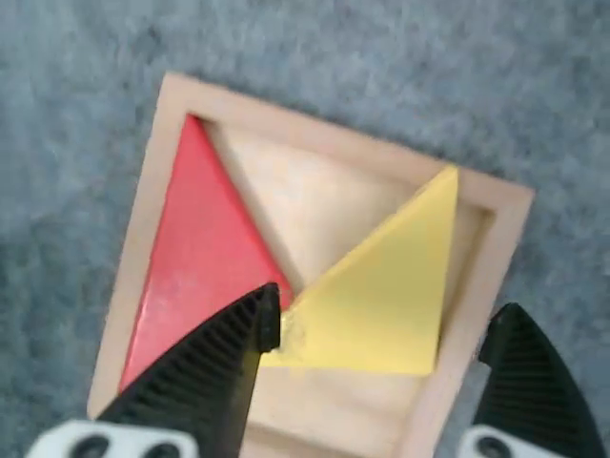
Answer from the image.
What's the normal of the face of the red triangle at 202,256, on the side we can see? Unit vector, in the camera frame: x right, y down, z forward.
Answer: (-0.07, 0.18, -0.98)
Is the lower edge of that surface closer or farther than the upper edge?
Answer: Farther.
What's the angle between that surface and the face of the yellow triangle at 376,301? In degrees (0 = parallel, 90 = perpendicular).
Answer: 9 degrees.
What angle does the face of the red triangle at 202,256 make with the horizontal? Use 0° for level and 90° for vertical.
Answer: 2 degrees.
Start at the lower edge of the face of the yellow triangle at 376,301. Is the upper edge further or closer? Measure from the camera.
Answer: Closer.
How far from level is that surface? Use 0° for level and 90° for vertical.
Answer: 10 degrees.
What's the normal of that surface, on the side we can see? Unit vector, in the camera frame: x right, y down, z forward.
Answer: (-0.02, 0.32, -0.95)
